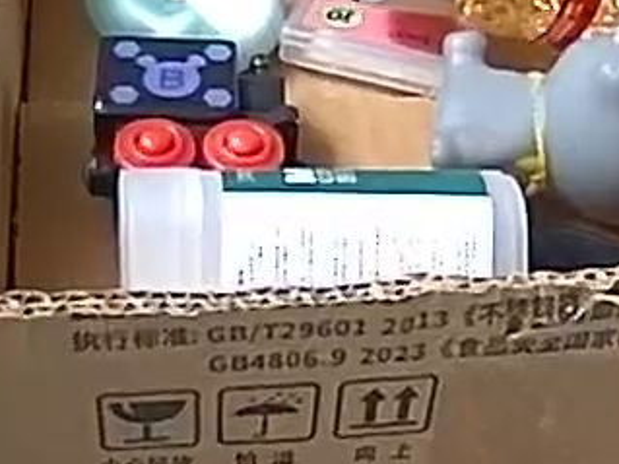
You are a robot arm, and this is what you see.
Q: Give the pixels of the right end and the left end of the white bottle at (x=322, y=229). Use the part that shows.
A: (x=526, y=223) and (x=118, y=235)
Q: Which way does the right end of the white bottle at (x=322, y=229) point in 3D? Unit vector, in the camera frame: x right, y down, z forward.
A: (0.99, -0.03, 0.16)
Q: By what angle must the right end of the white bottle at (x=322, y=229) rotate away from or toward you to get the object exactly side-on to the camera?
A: Turn it 10° toward me.
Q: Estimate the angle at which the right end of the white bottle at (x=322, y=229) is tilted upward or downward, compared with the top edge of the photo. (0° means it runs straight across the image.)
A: 2° upward.
